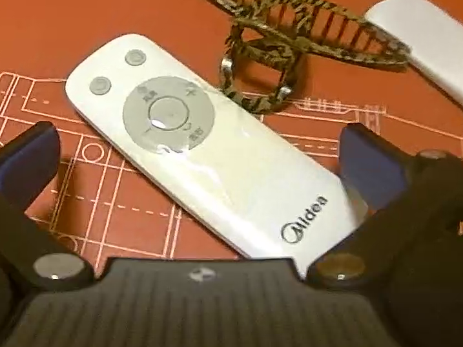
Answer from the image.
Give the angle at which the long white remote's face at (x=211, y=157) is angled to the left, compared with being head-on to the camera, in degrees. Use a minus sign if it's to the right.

-2

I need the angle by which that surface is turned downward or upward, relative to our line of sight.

23° upward.

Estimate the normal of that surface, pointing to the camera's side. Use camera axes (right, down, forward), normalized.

(0.07, -0.37, -0.93)

